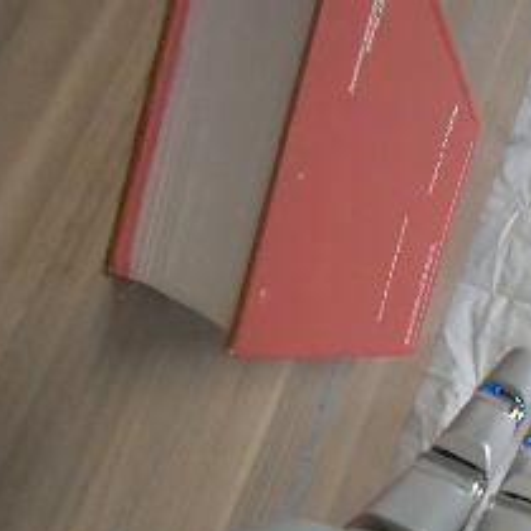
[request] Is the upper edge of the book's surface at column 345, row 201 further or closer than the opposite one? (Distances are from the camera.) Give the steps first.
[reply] Normal (right, down, forward): (0.86, 0.30, -0.41)
Result: Closer
